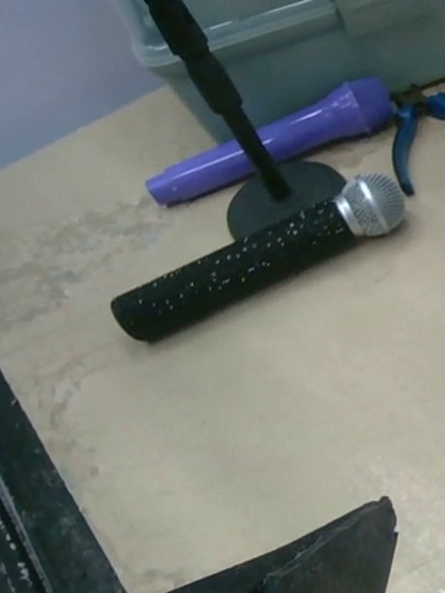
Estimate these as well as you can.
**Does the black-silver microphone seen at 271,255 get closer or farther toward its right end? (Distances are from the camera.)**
Closer.

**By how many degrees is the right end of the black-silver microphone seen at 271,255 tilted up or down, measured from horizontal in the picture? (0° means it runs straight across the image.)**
25 deg up.

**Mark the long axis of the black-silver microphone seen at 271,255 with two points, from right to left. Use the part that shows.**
403,193 and 120,325

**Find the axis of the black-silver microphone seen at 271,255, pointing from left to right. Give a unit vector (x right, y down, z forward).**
[0.85, -0.47, -0.24]

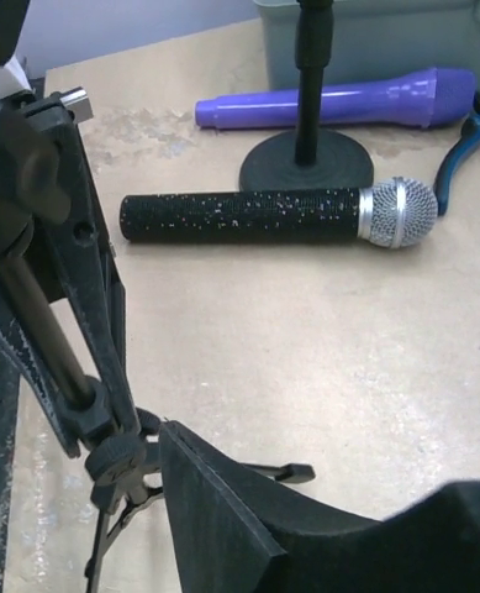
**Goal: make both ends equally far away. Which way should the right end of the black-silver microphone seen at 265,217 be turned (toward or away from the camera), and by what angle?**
Turn it 5 deg away from the camera.

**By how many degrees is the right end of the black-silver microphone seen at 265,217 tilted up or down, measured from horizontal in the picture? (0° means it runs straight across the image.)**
1 deg up.

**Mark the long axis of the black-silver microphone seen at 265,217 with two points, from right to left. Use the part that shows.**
436,212 and 120,221

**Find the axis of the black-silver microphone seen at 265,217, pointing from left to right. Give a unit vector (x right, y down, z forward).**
[0.99, 0.03, -0.12]

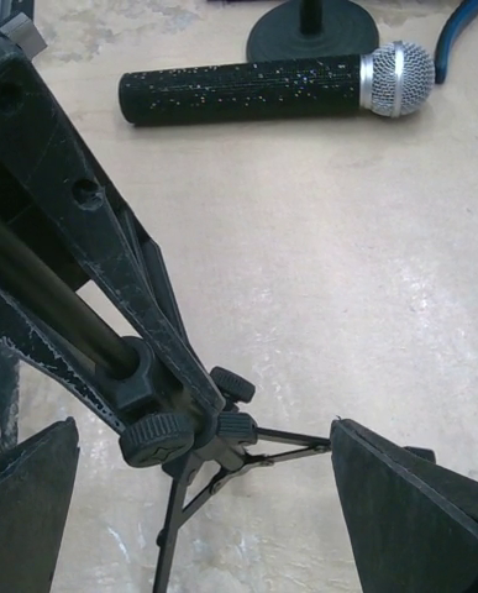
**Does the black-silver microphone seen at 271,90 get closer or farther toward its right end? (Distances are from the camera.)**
Closer.

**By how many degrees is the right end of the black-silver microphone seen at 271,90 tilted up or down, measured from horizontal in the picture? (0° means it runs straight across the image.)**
4 deg up.

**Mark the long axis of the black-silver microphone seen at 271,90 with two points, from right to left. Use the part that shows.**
433,79 and 119,102

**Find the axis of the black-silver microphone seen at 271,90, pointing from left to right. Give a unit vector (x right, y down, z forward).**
[0.98, 0.02, -0.20]

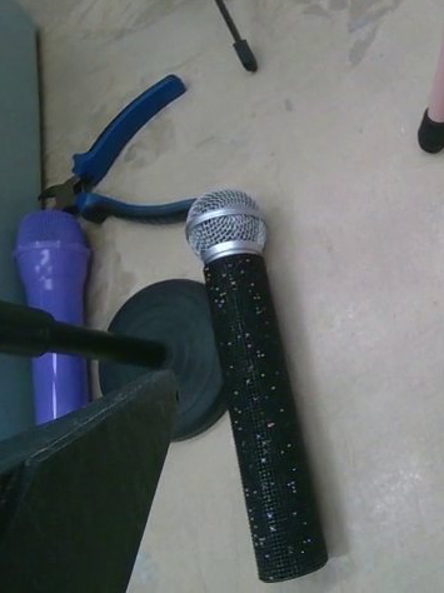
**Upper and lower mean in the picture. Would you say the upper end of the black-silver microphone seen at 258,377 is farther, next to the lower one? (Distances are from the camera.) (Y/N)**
Y

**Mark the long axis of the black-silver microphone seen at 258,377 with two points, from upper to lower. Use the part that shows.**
224,190 and 295,577

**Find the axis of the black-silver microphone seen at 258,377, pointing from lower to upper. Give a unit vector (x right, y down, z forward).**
[-0.16, -0.94, 0.29]

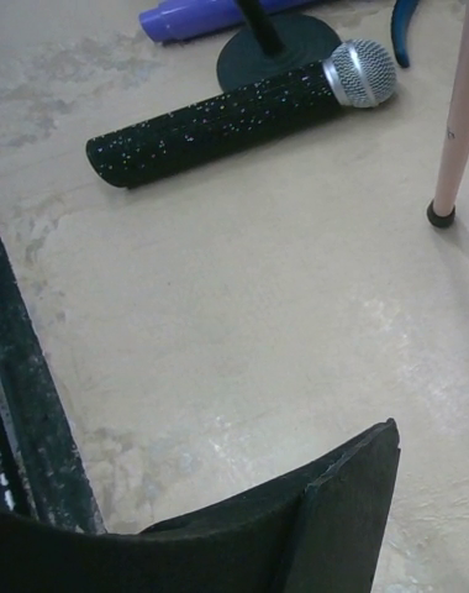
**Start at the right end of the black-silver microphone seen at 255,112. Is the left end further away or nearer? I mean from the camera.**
Further away.

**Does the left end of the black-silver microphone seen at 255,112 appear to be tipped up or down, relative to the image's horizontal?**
Down.

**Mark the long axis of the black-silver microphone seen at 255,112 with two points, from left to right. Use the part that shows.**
96,172 and 392,61

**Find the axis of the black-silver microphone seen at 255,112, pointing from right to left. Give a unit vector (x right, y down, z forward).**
[-0.84, 0.38, 0.39]

